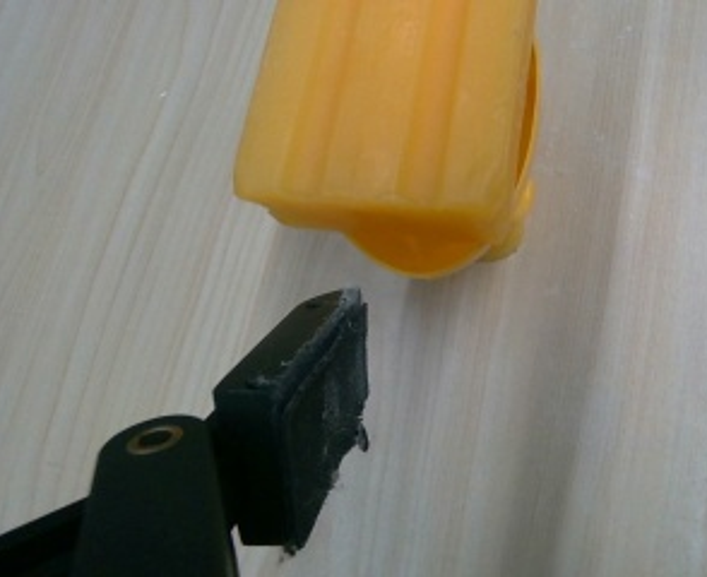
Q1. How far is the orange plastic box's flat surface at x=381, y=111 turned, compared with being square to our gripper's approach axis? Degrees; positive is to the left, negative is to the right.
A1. 7

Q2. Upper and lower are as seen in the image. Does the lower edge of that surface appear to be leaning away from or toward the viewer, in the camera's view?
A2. Toward.

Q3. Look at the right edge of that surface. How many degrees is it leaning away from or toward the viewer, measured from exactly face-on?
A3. 21° toward.

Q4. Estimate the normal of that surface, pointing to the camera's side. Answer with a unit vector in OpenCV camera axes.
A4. (-0.37, -0.22, -0.90)

